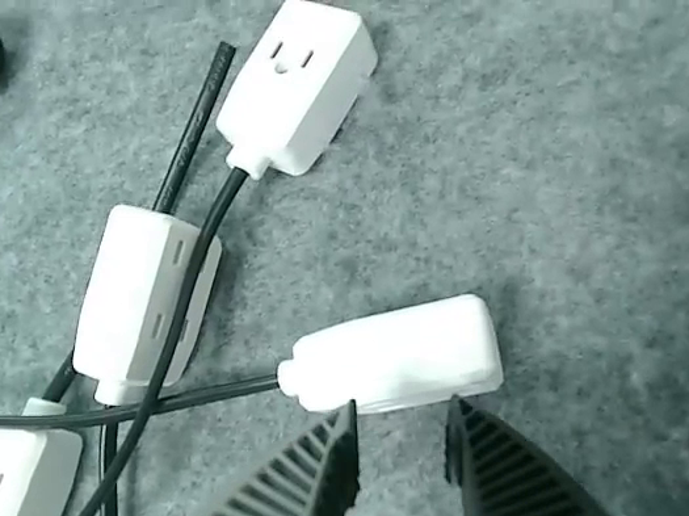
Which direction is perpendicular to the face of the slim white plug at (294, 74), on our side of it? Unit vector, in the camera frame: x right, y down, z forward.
x=-0.32, y=-0.30, z=-0.90
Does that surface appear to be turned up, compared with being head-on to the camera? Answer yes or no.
yes
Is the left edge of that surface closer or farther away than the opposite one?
farther away
